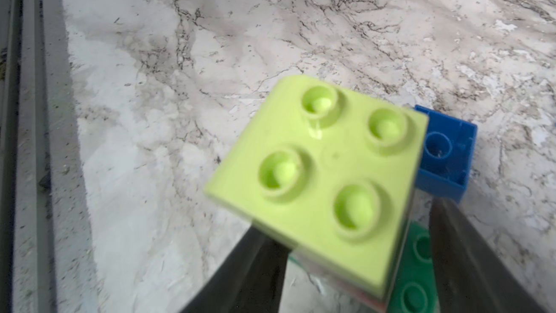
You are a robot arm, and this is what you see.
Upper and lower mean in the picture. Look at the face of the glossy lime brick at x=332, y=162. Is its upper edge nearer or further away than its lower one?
further away

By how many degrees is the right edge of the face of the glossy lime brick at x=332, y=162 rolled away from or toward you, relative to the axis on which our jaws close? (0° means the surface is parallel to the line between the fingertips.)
4° toward me

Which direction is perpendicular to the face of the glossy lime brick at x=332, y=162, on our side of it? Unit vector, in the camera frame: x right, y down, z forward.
[-0.29, -0.33, -0.90]

